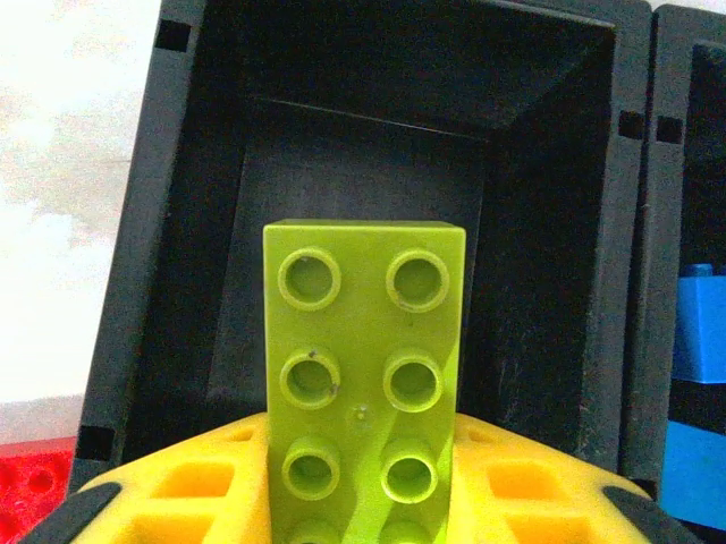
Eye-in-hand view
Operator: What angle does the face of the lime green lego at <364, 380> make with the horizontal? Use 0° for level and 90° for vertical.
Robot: 12°.
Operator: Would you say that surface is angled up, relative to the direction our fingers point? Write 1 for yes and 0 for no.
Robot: 1
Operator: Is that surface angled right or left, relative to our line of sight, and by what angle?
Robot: 3° right.
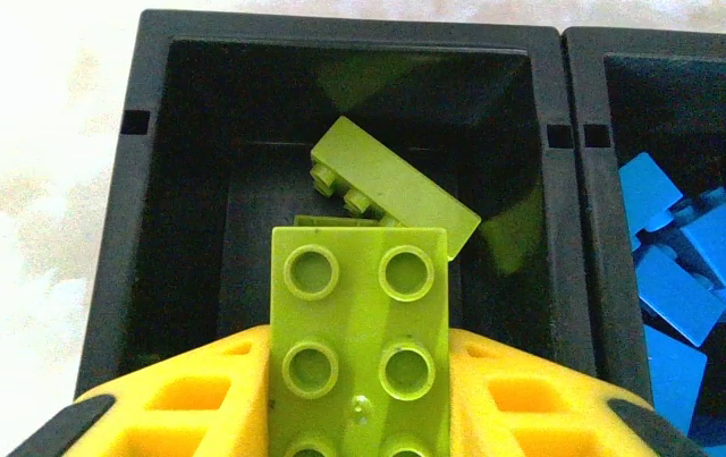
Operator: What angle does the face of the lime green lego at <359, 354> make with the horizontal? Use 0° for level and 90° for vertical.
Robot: 10°.
